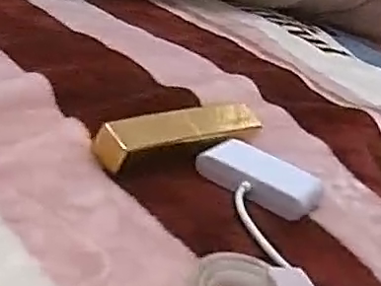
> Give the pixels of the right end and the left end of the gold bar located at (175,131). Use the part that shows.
(259,115) and (92,150)
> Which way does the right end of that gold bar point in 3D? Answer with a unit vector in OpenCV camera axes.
(0.71, -0.17, 0.69)
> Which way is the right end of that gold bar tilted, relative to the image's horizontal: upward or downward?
Up
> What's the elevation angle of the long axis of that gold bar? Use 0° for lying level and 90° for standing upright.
3 degrees
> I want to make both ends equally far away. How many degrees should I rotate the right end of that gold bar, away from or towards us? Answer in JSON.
{"turn": "towards", "degrees": 43}
